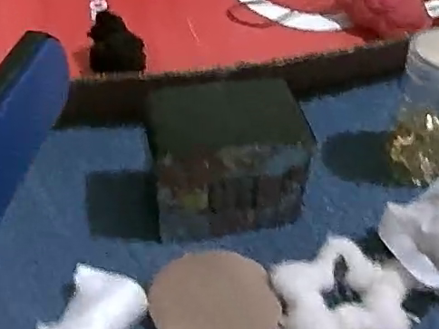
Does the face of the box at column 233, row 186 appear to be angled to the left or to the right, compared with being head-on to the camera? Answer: to the right
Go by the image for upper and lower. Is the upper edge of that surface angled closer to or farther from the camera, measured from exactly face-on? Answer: closer to the camera
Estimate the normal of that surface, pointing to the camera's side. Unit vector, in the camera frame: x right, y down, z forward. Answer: x=0.23, y=0.73, z=-0.65
